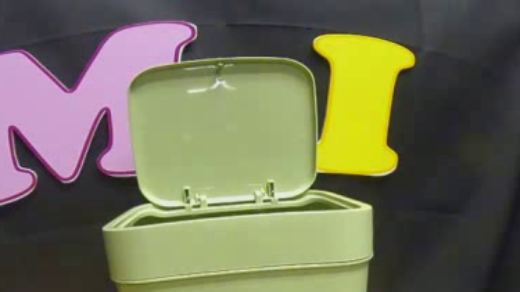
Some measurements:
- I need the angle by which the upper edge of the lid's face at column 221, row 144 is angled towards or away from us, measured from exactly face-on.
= 2 degrees away from us
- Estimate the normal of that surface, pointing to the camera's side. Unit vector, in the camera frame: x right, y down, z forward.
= (0.16, -0.03, -0.99)
